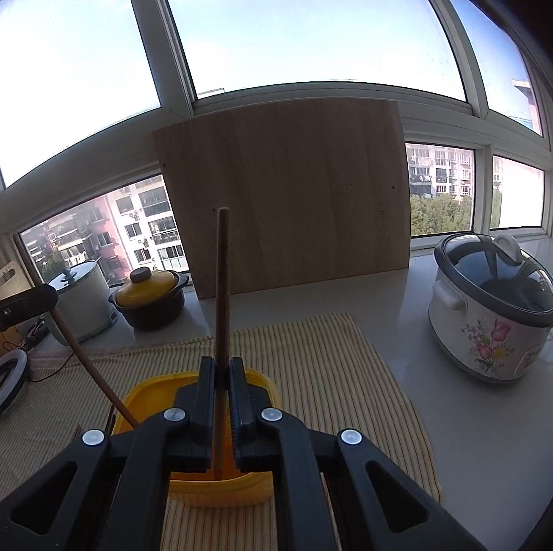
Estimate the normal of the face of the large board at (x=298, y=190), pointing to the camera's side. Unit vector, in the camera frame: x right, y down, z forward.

(0.09, 0.41, -0.91)

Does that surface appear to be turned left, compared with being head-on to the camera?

no

